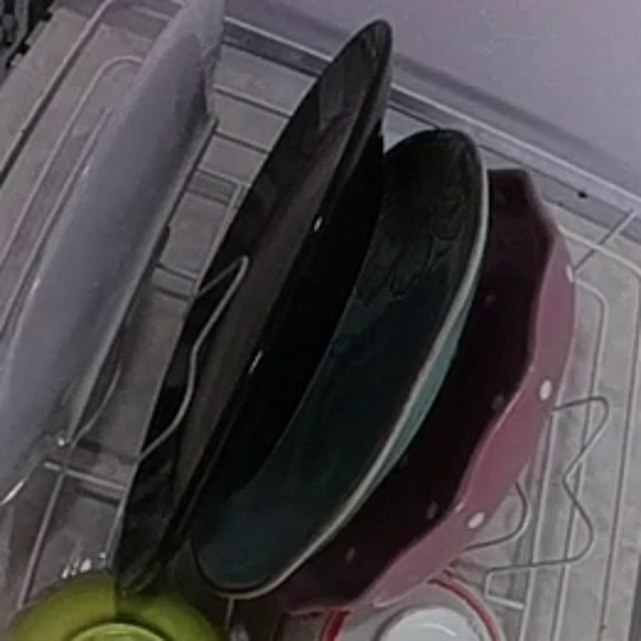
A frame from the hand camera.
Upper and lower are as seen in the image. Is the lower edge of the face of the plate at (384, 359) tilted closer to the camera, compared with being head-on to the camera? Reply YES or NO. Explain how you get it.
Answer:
Normal (right, down, forward): [-0.76, -0.46, -0.45]
Result: YES
